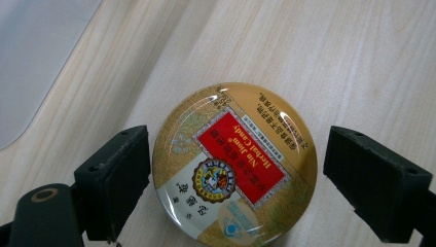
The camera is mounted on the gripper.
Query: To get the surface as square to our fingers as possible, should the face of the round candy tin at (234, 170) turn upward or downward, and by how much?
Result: turn it down by 26 deg
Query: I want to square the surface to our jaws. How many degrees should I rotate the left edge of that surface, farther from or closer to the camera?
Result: turn it farther from the camera by 2 deg
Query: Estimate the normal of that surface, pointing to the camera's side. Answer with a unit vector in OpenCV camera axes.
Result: [0.03, -0.15, -0.99]
